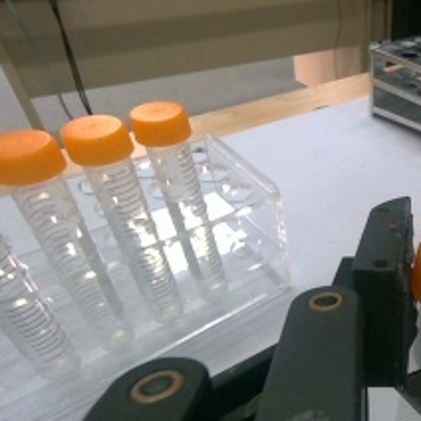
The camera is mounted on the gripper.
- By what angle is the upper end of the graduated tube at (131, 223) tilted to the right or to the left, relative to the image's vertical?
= 24 degrees to the left
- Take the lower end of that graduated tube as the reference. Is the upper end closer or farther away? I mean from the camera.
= Closer
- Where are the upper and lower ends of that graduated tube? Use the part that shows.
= (85, 116) and (174, 320)
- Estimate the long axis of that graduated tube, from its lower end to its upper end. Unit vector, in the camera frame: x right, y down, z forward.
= (-0.19, -0.79, -0.59)
